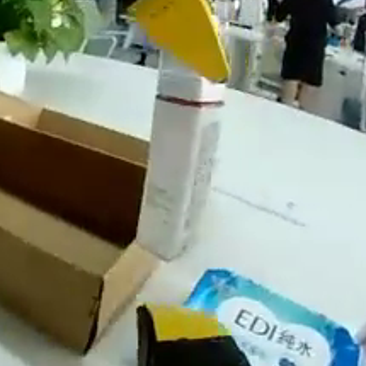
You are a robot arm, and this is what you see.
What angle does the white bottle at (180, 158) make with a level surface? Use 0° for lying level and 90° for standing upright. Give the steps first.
Ends: upper (190, 56); lower (161, 259)
Axis, lower to upper (right, down, forward): (0.15, -0.92, -0.36)
Up: (0.19, -0.86, -0.48)
Result: 82 degrees

